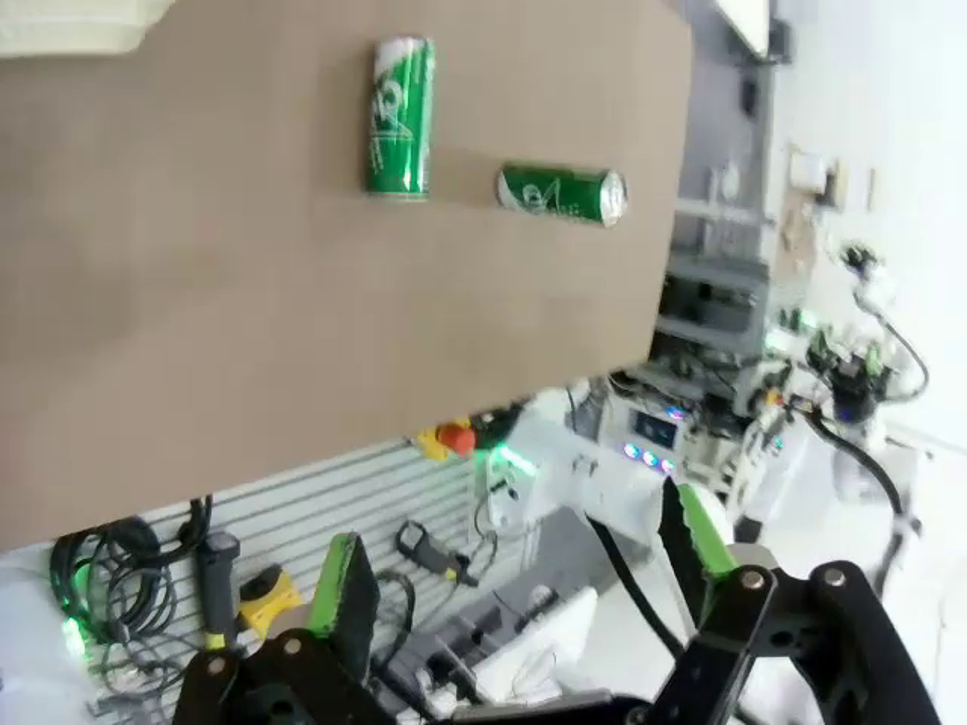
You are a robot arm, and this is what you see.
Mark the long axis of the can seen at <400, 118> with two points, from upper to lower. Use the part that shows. <405, 37> and <395, 199>
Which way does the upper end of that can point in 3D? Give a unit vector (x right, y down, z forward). x=0.06, y=-0.94, z=-0.33
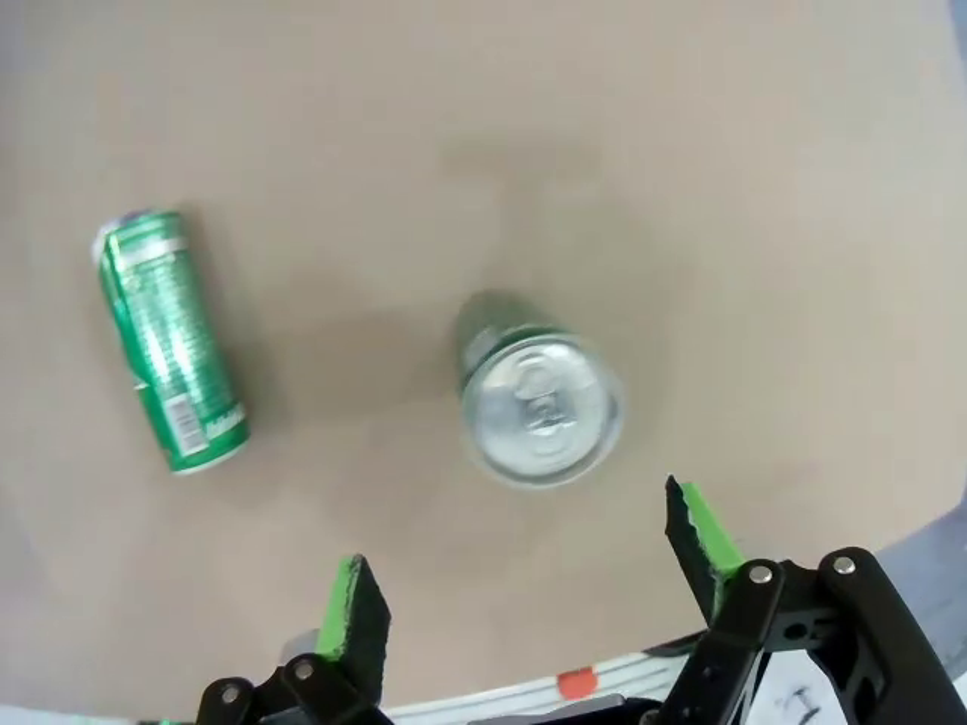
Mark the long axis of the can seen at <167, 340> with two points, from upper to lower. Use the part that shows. <131, 213> and <213, 464>
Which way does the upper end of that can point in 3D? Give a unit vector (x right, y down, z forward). x=-0.24, y=-0.94, z=-0.24
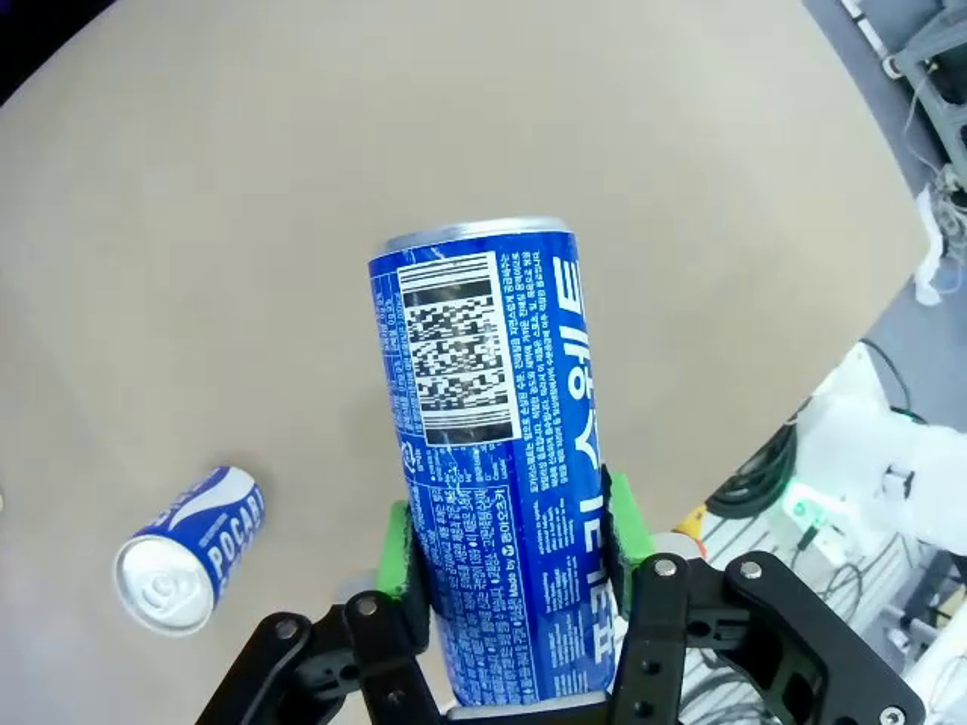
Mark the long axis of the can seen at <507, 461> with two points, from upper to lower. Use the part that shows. <476, 221> and <537, 702>
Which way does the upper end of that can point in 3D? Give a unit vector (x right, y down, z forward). x=-0.13, y=-0.99, z=-0.04
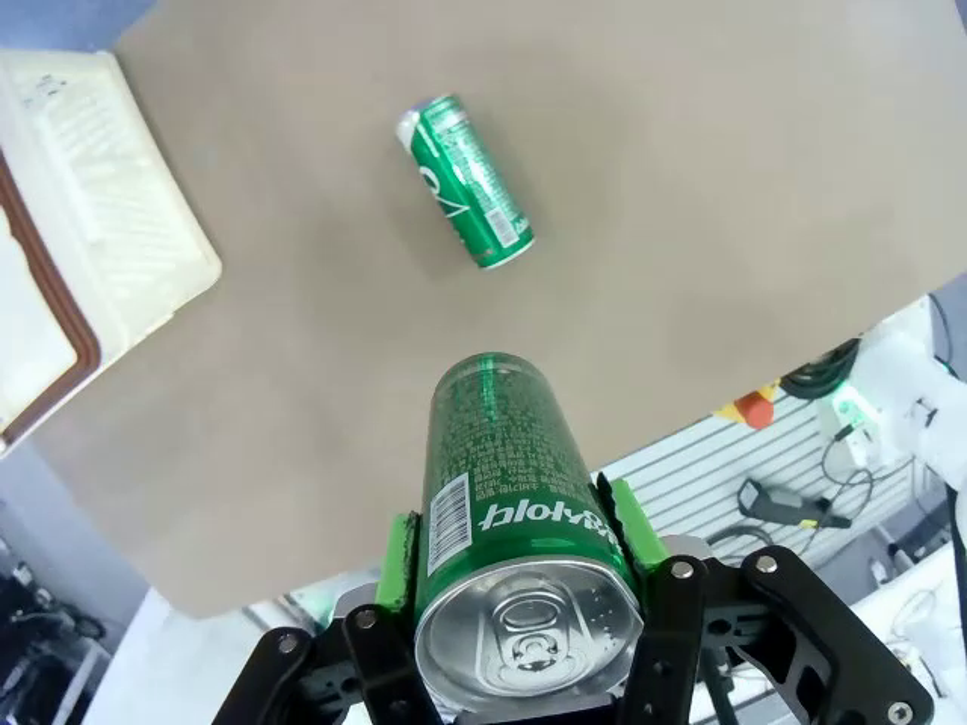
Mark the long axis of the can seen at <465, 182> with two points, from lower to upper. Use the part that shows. <508, 261> and <421, 103>
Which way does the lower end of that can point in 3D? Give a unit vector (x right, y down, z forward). x=0.47, y=0.81, z=0.34
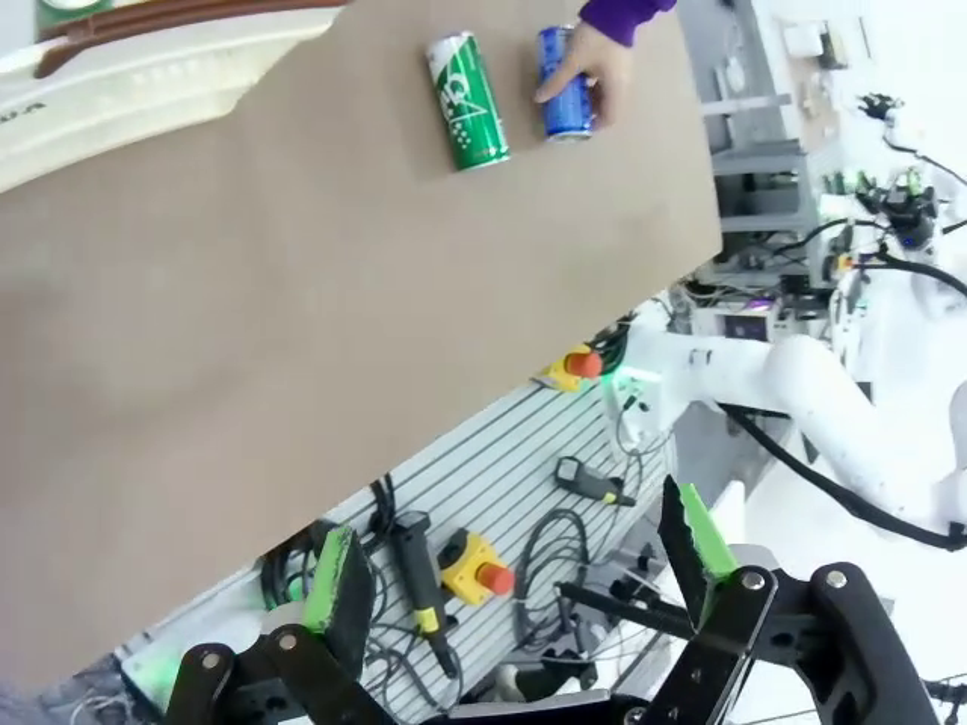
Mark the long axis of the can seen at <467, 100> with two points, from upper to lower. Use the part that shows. <446, 36> and <486, 165>
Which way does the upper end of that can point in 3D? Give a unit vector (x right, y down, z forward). x=-0.29, y=-0.89, z=-0.35
